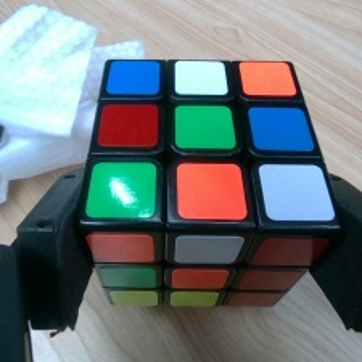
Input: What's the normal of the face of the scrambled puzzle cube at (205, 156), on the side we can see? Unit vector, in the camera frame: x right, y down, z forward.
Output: (0.04, -0.53, -0.84)
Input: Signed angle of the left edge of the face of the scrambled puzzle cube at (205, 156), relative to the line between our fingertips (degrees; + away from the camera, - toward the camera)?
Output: 1
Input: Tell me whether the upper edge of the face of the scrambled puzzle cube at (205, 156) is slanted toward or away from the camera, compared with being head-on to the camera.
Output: away from the camera
